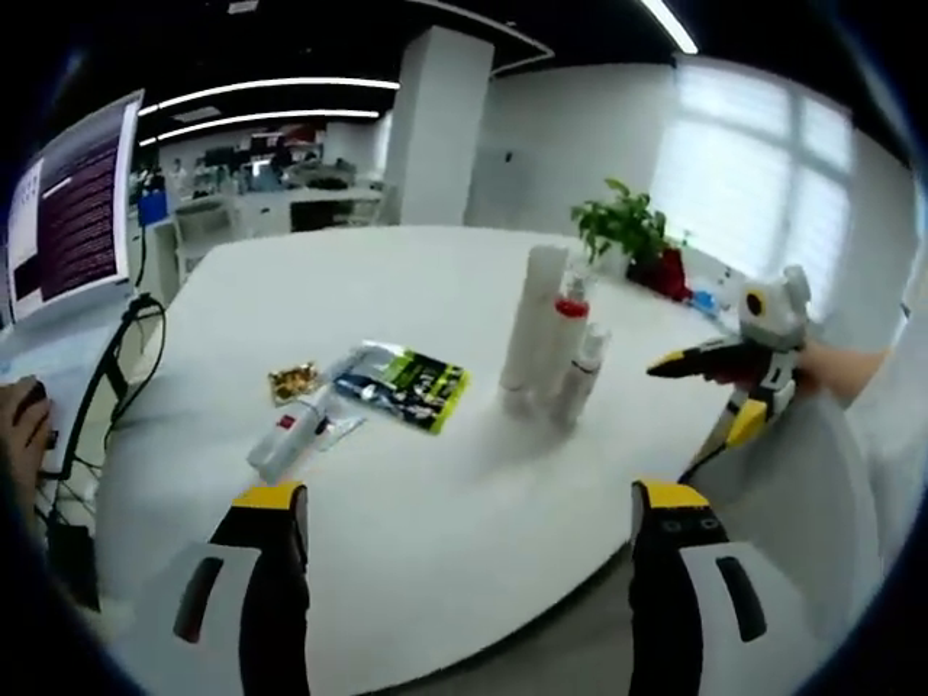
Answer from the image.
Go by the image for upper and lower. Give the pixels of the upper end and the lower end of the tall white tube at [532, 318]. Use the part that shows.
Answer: [551, 244] and [512, 392]
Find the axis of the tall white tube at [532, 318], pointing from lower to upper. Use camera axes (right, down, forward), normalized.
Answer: x=0.15, y=-0.86, z=-0.49
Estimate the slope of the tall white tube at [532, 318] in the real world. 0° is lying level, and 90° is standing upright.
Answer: 87°
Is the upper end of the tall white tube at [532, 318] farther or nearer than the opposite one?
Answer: nearer
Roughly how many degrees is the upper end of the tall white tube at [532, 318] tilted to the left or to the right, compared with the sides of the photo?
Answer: 15° right
